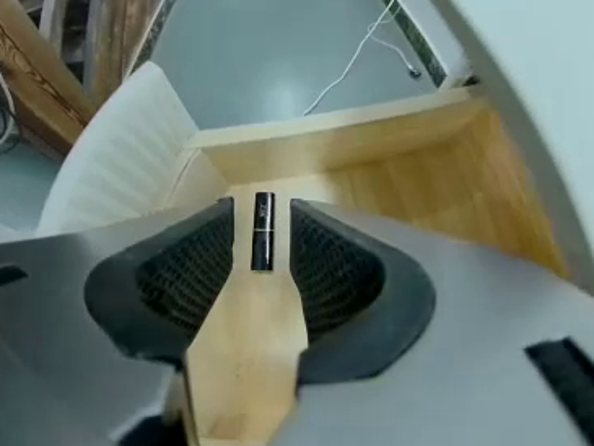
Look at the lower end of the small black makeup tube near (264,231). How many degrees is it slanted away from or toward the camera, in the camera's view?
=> 5° toward
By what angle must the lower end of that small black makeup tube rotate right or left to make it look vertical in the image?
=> turn it 2° right
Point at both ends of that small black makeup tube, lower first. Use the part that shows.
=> (262,271) and (265,192)
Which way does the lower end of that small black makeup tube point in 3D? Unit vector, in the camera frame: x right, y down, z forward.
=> [0.01, 0.99, -0.11]
